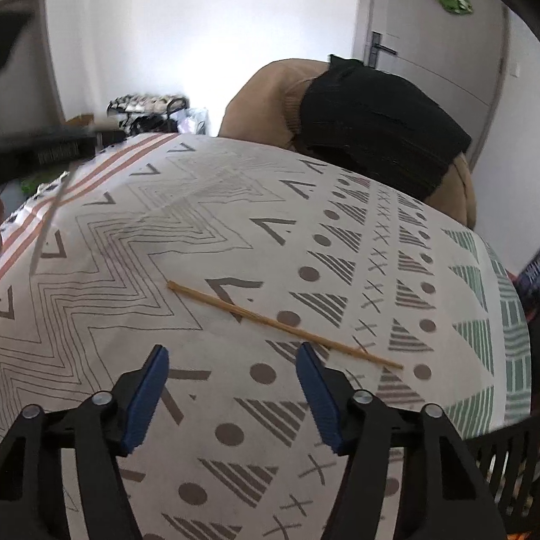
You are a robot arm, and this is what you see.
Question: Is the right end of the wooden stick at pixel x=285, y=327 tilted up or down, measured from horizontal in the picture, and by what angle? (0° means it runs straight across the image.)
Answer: 20 deg down

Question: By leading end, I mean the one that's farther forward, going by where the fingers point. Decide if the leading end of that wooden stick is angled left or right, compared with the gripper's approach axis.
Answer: left

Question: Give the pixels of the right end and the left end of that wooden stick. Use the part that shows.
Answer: x=403, y=368 and x=166, y=282

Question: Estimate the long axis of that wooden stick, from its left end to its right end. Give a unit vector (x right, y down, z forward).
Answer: (0.94, 0.32, -0.10)

